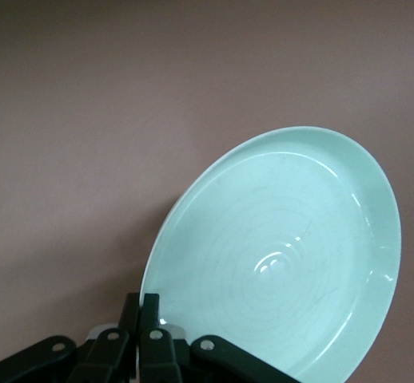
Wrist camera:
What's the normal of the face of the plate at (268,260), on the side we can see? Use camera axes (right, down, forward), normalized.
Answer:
[0.43, 0.15, -0.89]
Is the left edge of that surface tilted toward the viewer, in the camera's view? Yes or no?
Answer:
yes
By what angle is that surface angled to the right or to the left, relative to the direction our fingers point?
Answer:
right by 17 degrees
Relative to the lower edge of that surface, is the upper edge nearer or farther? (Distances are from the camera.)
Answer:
nearer
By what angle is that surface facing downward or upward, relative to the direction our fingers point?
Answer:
down by 5 degrees
